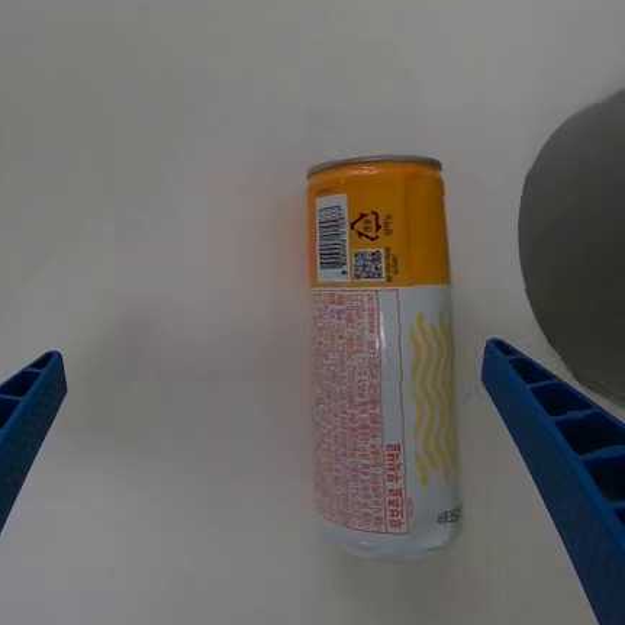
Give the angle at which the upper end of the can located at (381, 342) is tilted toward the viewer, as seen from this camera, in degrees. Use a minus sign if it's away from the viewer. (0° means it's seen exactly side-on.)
6
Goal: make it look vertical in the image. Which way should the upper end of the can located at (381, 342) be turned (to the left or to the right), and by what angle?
0°
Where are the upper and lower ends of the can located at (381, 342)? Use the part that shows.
(380, 156) and (383, 559)
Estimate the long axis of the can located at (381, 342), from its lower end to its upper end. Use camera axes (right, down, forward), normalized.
[0.01, -1.00, -0.04]
